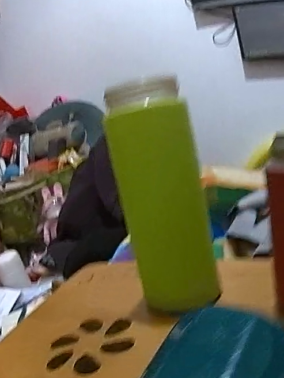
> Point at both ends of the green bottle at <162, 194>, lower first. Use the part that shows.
<186, 310> and <138, 80>
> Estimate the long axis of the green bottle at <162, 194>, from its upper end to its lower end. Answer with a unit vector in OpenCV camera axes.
x=0.23, y=0.96, z=0.14
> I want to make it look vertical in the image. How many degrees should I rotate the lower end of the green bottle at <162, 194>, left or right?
Turn it 12 deg left
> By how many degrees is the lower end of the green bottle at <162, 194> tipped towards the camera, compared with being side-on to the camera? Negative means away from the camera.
-11
